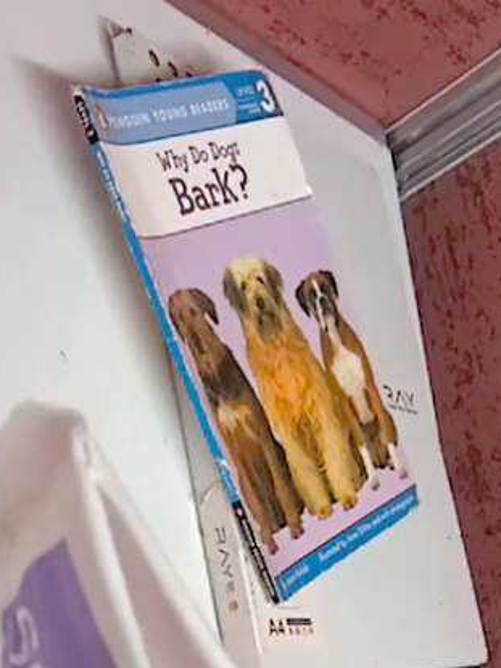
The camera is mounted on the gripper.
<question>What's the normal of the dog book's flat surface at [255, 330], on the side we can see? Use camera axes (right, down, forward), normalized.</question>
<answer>(0.72, -0.36, -0.59)</answer>
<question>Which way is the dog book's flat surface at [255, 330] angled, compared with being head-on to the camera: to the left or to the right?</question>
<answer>right</answer>
